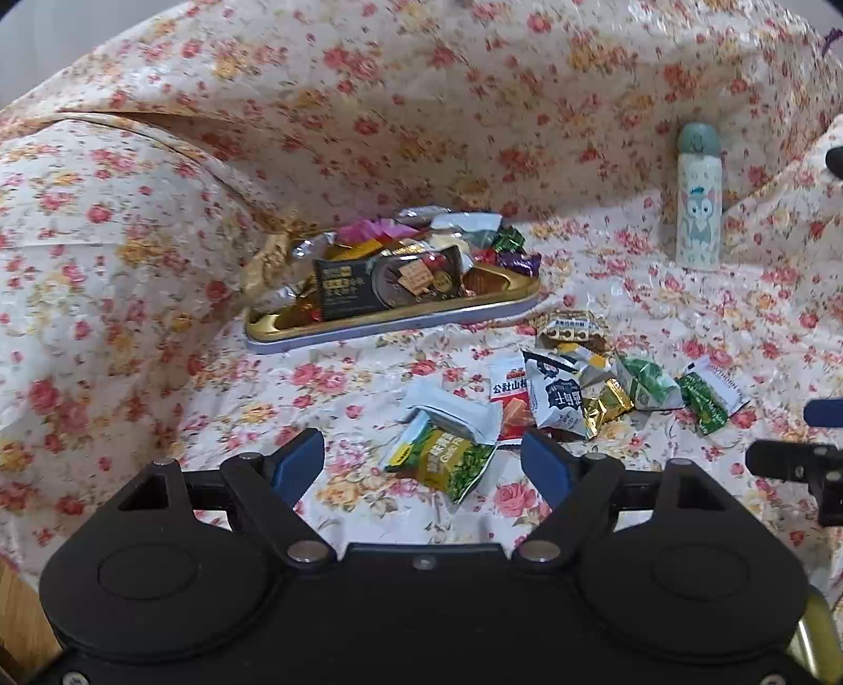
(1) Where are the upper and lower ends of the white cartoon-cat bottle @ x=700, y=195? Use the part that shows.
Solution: x=700, y=121 and x=694, y=269
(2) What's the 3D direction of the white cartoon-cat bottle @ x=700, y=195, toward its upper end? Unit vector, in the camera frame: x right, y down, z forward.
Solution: [-0.04, -0.92, -0.40]
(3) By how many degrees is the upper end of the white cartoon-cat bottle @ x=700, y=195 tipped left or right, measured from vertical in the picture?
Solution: right by 2°
